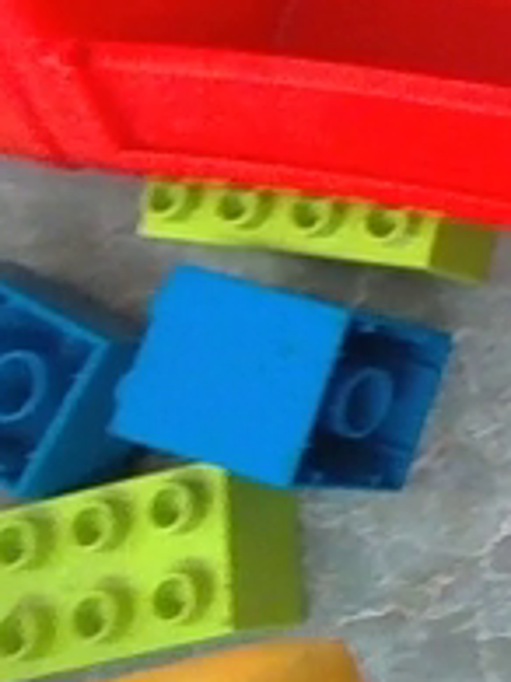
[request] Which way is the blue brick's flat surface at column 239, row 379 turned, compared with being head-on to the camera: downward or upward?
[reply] upward
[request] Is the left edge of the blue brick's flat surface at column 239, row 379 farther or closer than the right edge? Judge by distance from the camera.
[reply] farther
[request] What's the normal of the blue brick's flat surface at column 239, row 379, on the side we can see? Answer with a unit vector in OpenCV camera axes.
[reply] x=-0.64, y=-0.14, z=-0.76
